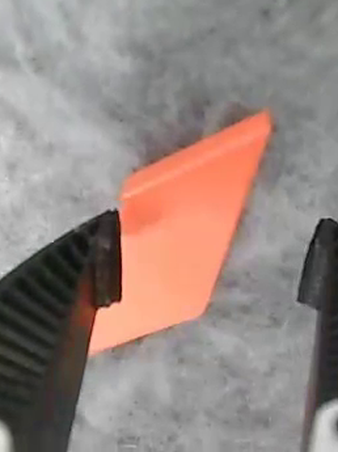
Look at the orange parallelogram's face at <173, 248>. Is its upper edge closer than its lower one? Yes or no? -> yes
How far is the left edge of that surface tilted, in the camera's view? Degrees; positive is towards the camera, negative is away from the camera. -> 2
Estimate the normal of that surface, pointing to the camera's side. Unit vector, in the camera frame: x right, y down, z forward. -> [0.02, 0.58, -0.81]
